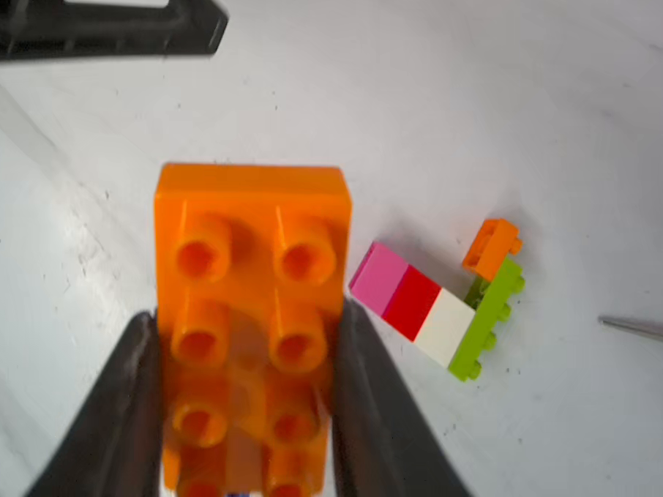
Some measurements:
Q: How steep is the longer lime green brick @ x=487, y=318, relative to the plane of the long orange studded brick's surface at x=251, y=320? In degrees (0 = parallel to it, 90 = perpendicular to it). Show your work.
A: Ends: upper x=516, y=260; lower x=458, y=378
Axis, lower to upper (right, down, forward): (0.56, -0.83, 0.04)
Other normal: (0.16, 0.51, -0.85)
Result: 22 degrees
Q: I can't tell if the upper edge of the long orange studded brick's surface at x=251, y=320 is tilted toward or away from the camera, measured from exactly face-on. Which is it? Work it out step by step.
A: Normal (right, down, forward): (0.16, 0.51, -0.85)
Result: toward the camera
